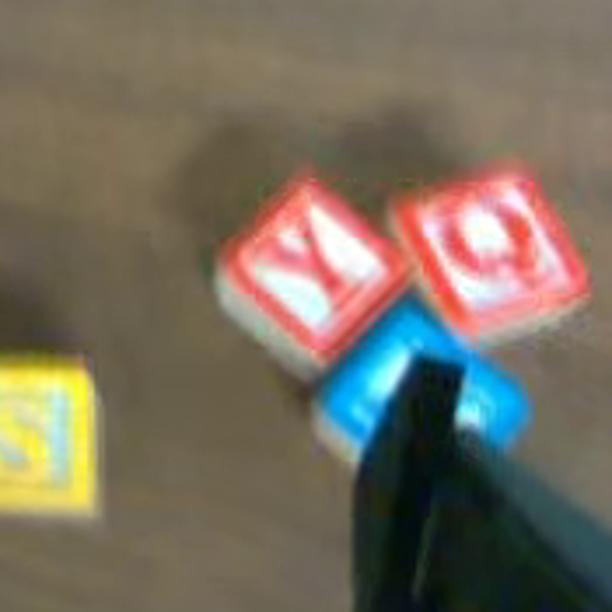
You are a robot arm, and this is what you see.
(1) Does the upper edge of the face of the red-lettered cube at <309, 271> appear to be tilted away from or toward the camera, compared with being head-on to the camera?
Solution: Away from the camera.
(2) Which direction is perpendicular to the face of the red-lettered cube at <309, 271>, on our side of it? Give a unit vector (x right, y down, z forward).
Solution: (0.06, -0.17, -0.98)
